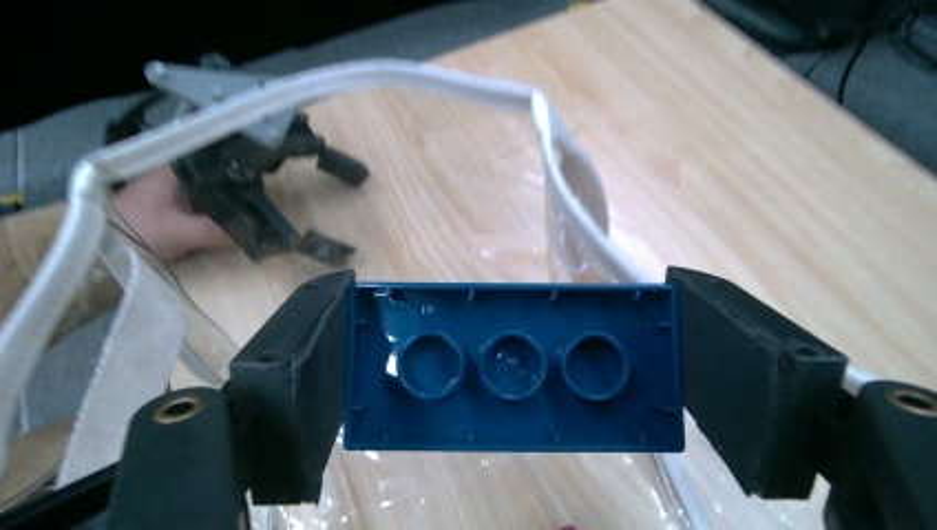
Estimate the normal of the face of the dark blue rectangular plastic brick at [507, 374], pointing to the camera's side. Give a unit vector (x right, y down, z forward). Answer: [-0.03, -0.09, -1.00]
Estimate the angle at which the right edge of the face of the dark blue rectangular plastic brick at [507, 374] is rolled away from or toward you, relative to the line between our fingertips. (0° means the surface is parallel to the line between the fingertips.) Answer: Toward by 2 degrees.
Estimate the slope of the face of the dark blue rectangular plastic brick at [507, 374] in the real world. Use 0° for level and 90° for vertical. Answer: 25 degrees.
